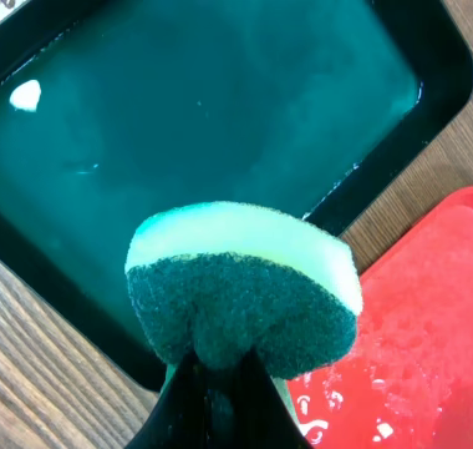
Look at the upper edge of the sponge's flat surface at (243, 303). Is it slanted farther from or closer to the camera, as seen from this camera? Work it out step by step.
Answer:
Normal (right, down, forward): x=0.01, y=0.62, z=-0.79
Result: closer to the camera
